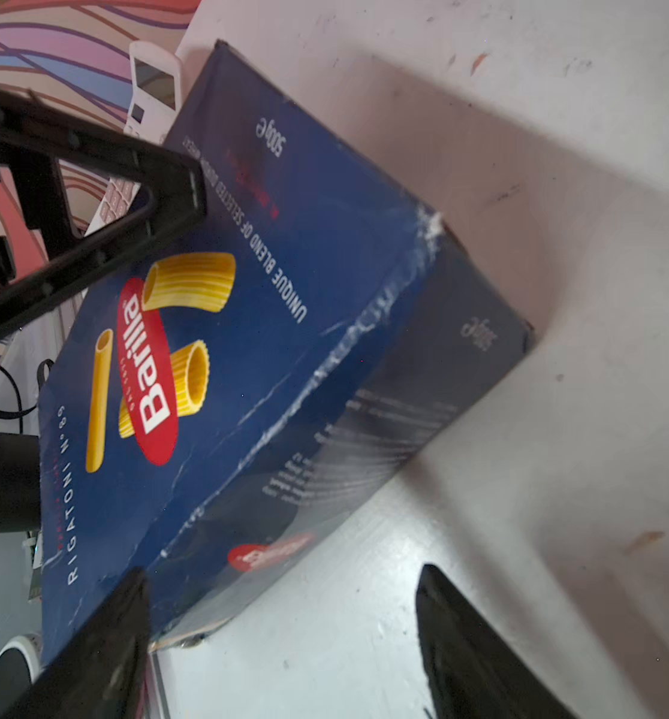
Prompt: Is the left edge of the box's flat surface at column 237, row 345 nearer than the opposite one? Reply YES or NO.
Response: NO

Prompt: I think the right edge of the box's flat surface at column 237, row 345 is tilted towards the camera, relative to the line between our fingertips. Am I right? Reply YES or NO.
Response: YES

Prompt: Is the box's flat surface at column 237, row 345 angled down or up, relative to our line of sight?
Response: Up.

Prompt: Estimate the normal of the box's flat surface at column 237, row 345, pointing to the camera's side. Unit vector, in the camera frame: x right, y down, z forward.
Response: (-0.59, -0.22, -0.77)

